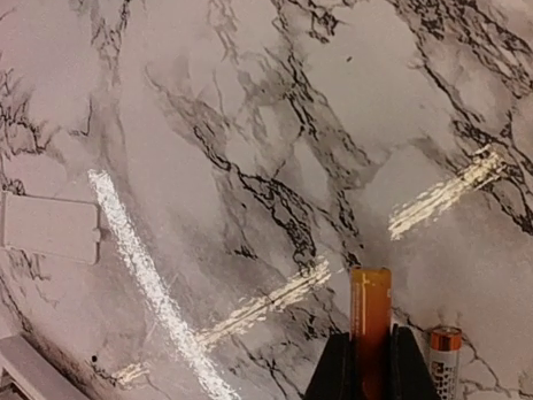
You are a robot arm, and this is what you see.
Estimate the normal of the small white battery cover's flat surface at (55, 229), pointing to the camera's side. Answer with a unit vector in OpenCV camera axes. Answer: [-0.25, -0.02, -0.97]
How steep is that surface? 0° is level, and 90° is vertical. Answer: 2 deg
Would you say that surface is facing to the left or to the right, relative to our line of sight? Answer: to the left
